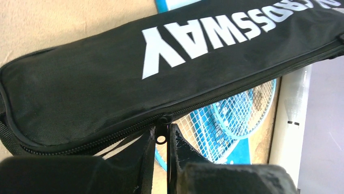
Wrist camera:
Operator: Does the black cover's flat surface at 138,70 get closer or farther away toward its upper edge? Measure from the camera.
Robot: Farther away.
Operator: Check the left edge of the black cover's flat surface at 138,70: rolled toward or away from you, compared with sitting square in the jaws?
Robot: Toward.
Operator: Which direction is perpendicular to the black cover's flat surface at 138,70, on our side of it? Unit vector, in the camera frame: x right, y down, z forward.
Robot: (0.20, -0.49, -0.85)
